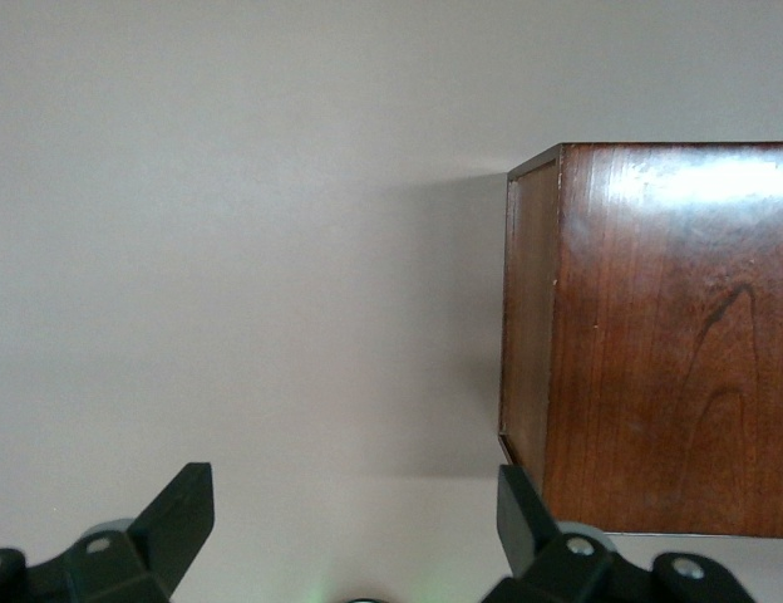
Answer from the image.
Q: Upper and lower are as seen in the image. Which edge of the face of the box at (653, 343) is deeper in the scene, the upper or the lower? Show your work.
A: Normal (right, down, forward): [-0.03, 0.13, -0.99]
Result: lower
